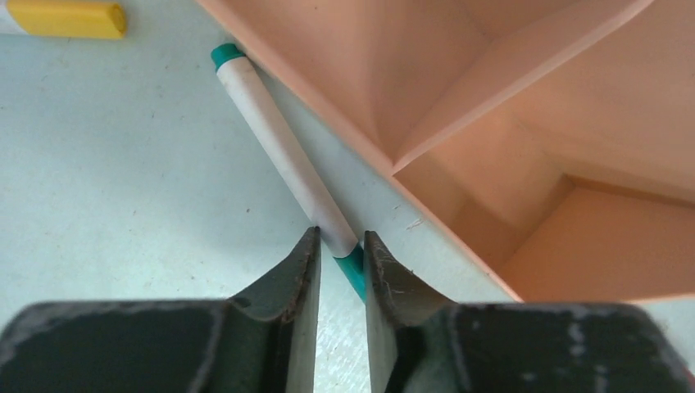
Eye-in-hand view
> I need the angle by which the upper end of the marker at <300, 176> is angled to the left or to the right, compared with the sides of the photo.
32° to the left
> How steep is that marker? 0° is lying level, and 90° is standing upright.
1°
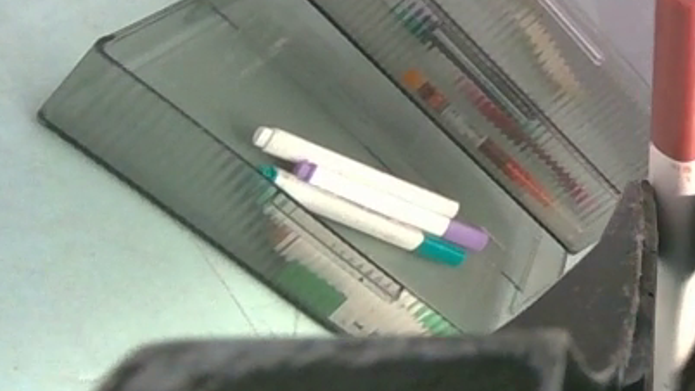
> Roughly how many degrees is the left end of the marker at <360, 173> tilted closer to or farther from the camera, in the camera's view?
23° closer to the camera
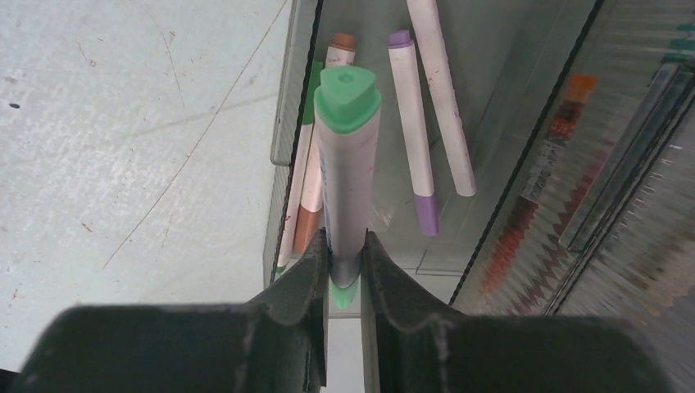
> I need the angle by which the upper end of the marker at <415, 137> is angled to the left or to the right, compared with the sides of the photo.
9° to the left
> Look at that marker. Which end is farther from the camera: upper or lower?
the lower end
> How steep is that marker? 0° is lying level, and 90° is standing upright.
2°
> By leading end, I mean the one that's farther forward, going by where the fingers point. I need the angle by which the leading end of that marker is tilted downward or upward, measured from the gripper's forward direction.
68° upward
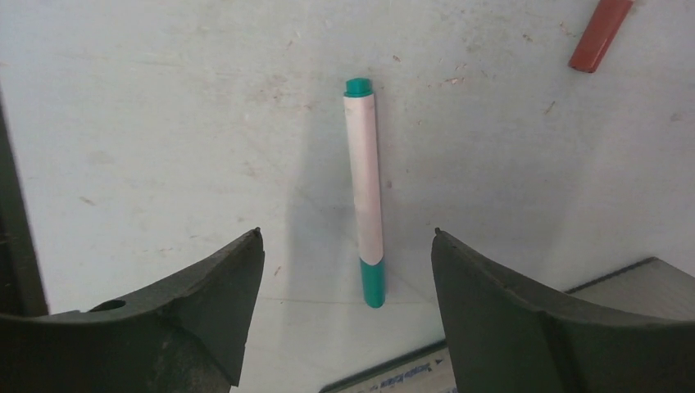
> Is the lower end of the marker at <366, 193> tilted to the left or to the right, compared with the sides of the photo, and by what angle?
4° to the right
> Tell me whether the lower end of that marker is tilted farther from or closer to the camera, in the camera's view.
farther from the camera
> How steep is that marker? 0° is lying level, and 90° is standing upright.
1°
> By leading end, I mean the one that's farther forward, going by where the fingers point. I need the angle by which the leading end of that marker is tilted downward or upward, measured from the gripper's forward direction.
64° upward
